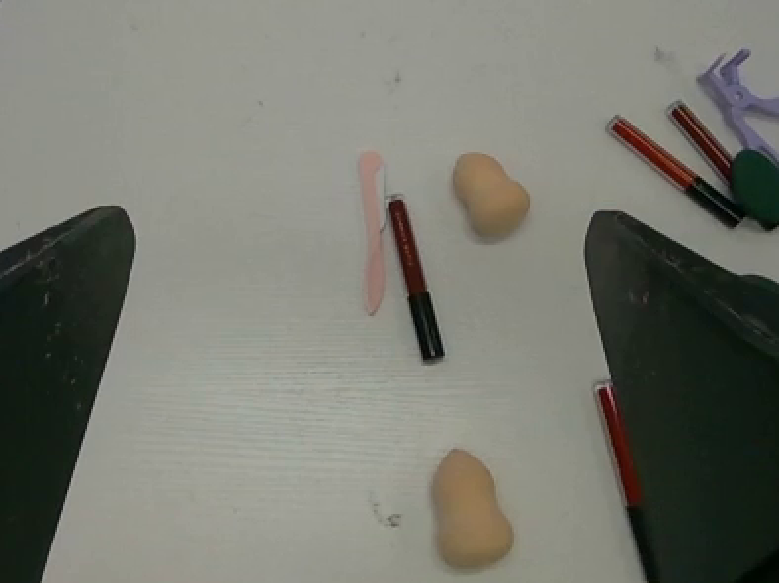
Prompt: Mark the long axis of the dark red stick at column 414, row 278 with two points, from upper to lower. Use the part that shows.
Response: column 394, row 198 and column 434, row 360

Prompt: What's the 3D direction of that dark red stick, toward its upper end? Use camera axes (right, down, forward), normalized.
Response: x=-0.22, y=-0.93, z=0.29

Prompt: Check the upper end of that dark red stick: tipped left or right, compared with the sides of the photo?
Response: Left

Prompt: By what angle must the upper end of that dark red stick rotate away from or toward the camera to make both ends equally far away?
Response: Turn it toward the camera by 17 degrees

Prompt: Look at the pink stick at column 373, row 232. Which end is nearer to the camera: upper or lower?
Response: Lower

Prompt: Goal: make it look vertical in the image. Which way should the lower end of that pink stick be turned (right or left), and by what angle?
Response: Turn it left by 2 degrees

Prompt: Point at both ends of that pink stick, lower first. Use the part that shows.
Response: column 376, row 315 and column 371, row 151

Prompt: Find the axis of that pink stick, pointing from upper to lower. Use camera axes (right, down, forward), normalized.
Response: x=0.04, y=0.96, z=-0.27

